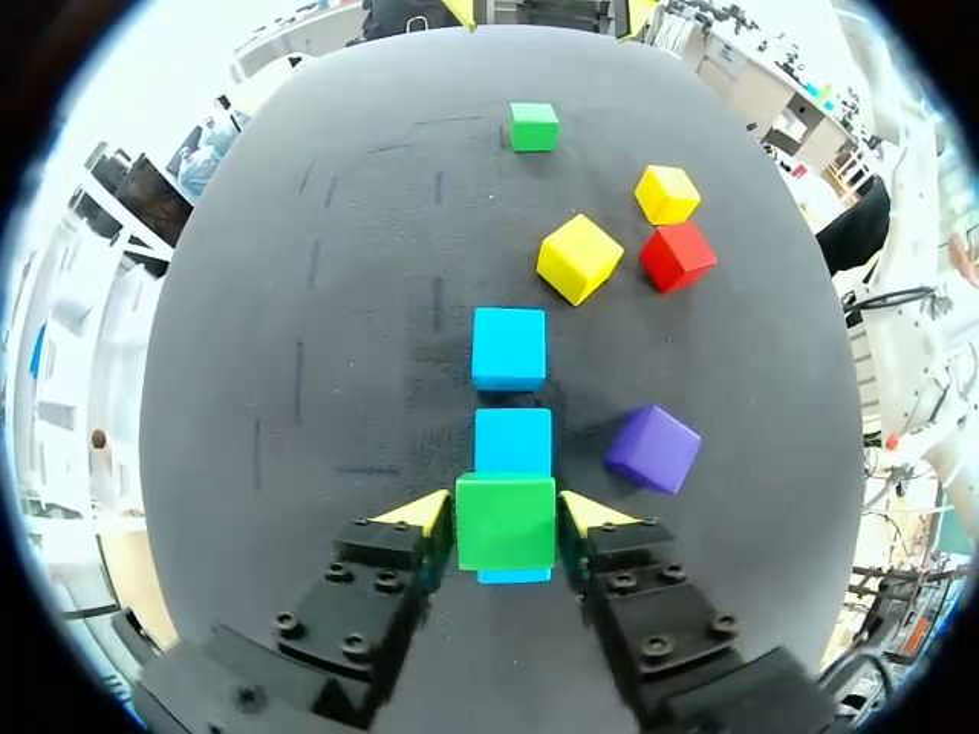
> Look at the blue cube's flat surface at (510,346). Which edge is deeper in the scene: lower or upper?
upper
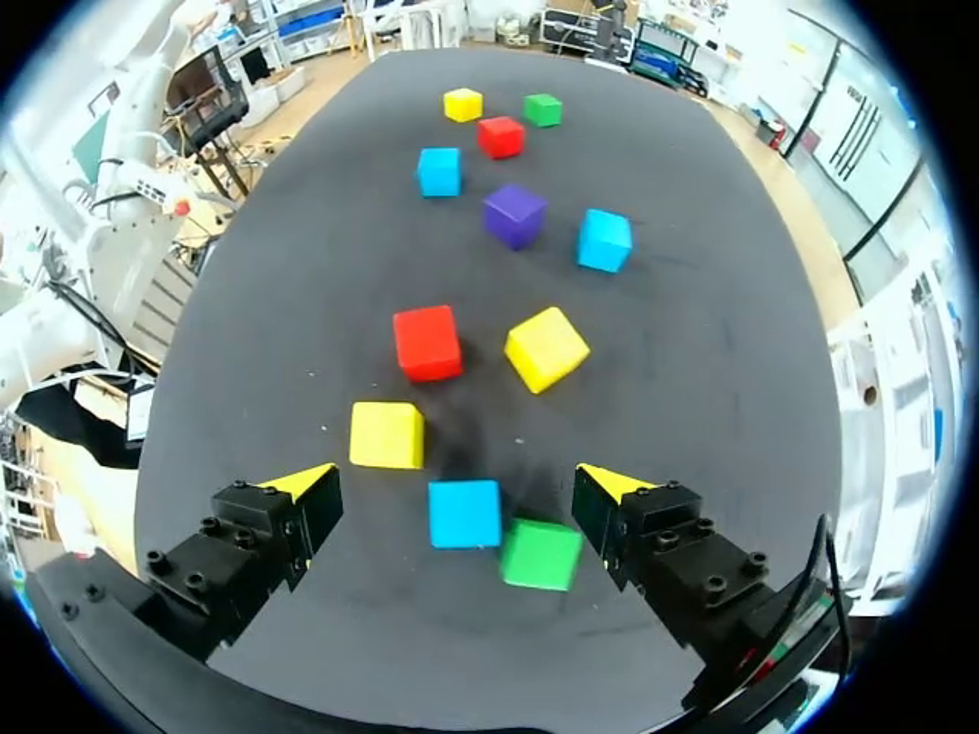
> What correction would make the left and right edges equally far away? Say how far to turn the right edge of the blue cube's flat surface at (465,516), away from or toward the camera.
turn it away from the camera by 3 degrees
